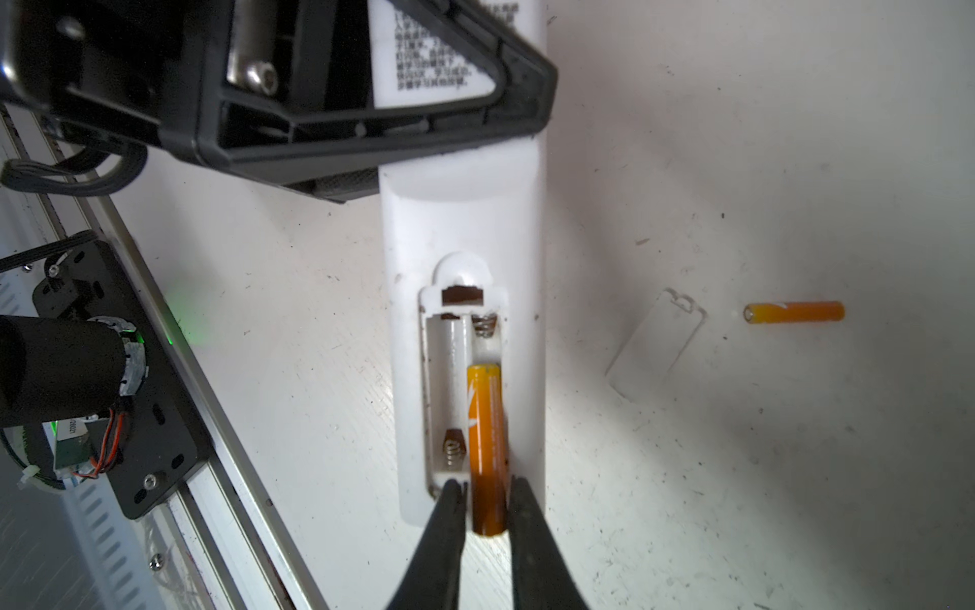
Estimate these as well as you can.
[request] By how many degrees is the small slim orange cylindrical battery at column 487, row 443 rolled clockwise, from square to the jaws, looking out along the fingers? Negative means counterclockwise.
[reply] -4
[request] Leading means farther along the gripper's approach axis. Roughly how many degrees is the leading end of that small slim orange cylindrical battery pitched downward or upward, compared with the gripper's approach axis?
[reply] Up by 55°.
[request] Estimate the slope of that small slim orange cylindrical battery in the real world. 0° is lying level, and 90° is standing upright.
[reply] 0°.
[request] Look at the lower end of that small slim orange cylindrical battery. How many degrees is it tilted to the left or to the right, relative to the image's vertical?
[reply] Right by 4°.
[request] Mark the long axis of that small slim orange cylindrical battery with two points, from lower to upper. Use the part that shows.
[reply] column 493, row 535 and column 482, row 364
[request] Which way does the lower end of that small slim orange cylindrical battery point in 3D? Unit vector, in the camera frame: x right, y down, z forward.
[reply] (0.07, 0.99, -0.13)
